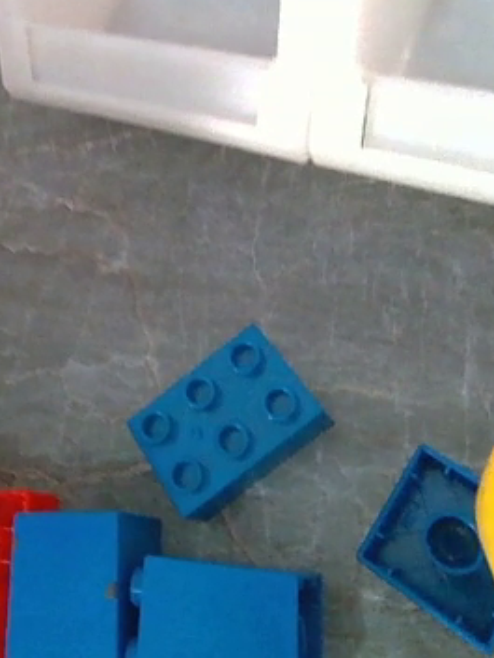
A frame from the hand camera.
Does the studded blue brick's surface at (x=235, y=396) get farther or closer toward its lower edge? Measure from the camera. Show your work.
Normal (right, down, forward): x=-0.24, y=-0.27, z=-0.93
Result: Closer
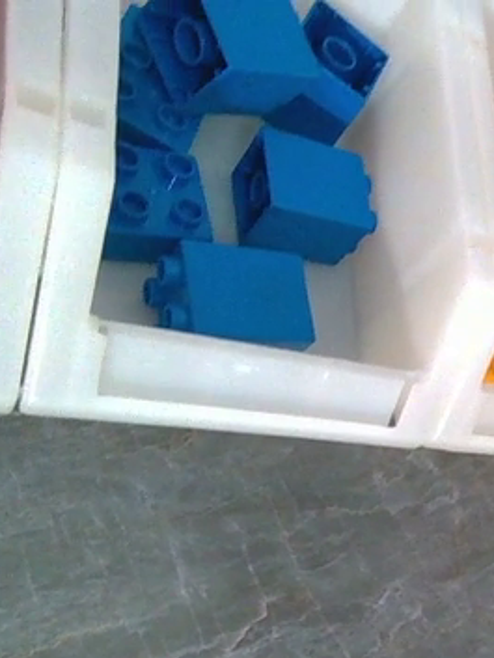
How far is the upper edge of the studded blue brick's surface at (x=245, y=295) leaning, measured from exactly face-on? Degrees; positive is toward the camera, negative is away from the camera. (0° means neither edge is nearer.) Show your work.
Normal (right, down, forward): x=0.34, y=-0.40, z=-0.85
Result: -27
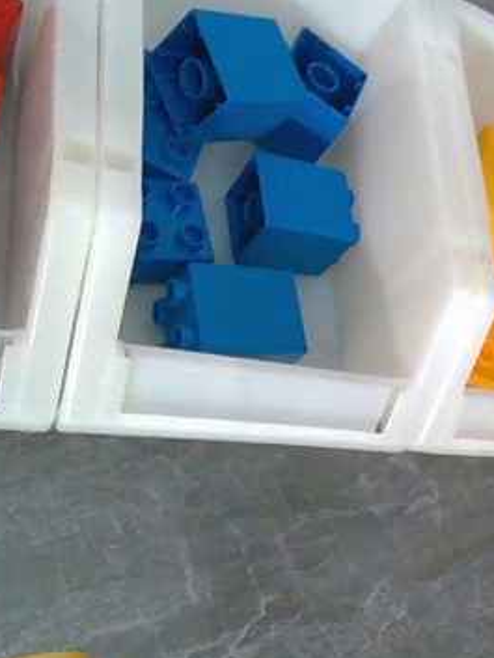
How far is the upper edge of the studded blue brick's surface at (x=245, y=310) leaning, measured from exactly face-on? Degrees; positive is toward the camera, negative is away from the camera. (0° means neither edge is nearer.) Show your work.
Normal (right, down, forward): x=0.37, y=-0.40, z=-0.84
Result: -27
